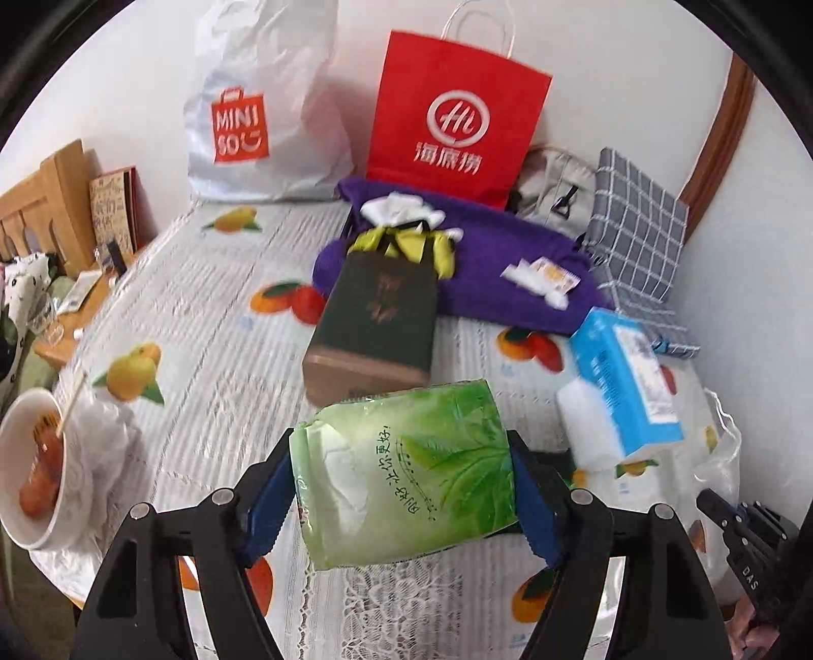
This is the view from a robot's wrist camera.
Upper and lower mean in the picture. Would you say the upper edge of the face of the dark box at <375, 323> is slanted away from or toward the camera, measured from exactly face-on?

Away.

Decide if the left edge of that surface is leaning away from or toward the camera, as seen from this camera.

Toward.

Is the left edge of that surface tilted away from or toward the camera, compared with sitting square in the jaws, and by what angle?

Toward by 10°.

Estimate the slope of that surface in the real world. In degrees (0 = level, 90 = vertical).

1°.

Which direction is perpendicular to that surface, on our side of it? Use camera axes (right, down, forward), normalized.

(0.19, -0.64, -0.75)

